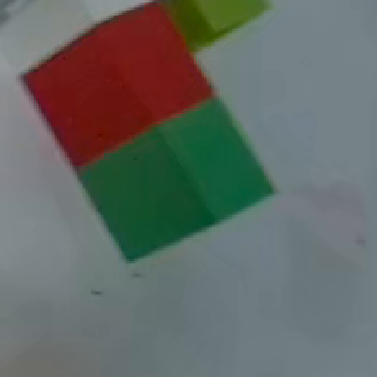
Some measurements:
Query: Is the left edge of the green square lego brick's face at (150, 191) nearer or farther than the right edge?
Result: farther
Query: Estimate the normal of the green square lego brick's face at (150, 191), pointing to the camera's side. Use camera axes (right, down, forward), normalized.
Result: [-0.50, 0.30, -0.81]
